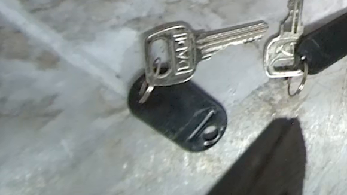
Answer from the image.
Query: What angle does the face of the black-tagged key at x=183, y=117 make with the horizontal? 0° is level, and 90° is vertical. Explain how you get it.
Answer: Normal (right, down, forward): x=0.14, y=0.38, z=-0.92
Up: x=0.07, y=0.41, z=-0.91
Result: 4°
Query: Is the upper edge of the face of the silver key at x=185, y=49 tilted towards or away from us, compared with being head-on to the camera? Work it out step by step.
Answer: Normal (right, down, forward): x=0.10, y=0.28, z=-0.95
Result: Towards
